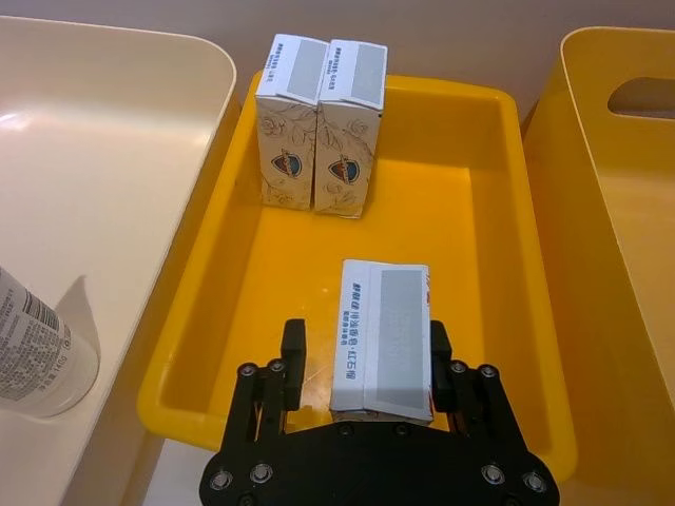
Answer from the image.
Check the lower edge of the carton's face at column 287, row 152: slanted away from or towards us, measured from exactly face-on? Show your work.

Normal (right, down, forward): x=-0.14, y=0.83, z=-0.54
Result: away from us

